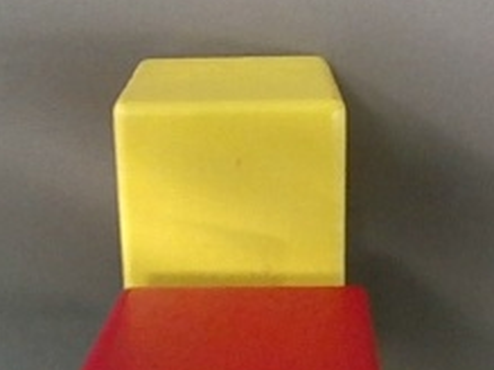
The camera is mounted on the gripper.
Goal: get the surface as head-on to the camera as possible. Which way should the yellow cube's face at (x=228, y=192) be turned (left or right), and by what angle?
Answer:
turn it right by 5°
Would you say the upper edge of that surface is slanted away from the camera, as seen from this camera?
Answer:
no
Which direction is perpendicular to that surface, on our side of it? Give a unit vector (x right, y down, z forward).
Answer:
[-0.06, 0.31, -0.95]
